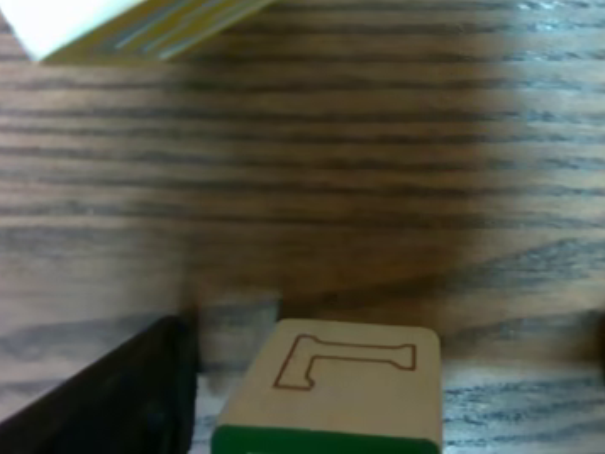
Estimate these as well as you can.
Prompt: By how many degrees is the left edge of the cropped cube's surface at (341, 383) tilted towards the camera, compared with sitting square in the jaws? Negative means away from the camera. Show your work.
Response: Normal (right, down, forward): [0.00, -0.95, -0.31]
Line between the fingertips: [0.98, 0.02, -0.20]
Result: 3

